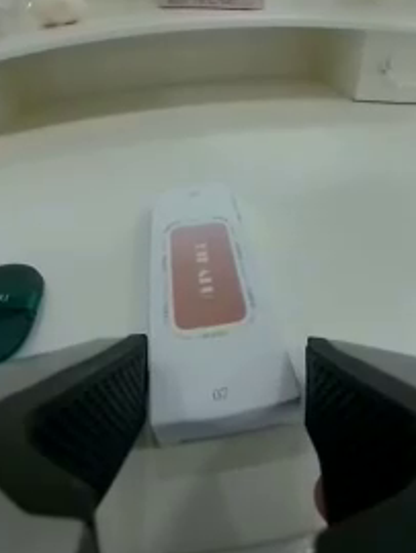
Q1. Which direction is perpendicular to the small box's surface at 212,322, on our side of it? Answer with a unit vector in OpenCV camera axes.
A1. x=-0.08, y=-0.59, z=-0.80

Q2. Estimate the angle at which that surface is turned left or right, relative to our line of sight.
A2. 5 deg left.

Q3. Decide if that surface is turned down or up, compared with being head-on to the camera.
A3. Up.

